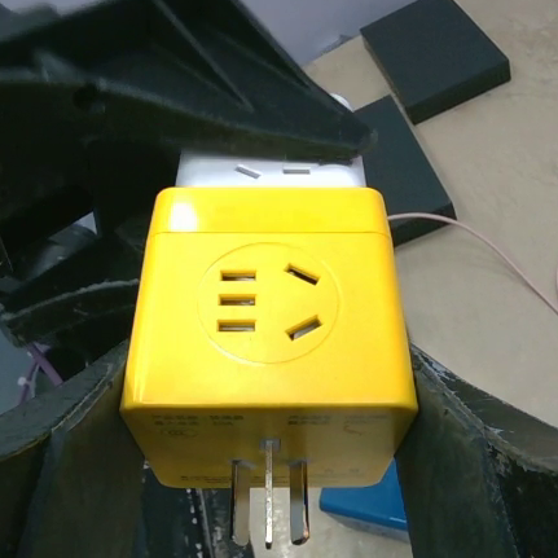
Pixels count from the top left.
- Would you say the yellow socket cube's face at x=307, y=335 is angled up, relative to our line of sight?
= Yes
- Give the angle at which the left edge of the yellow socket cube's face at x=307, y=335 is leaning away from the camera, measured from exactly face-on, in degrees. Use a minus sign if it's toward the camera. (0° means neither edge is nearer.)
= -3
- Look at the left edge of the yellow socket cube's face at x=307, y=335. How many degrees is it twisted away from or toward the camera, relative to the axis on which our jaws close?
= 0 degrees
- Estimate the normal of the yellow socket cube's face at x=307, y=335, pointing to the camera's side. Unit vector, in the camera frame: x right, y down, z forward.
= [0.01, -0.57, -0.82]
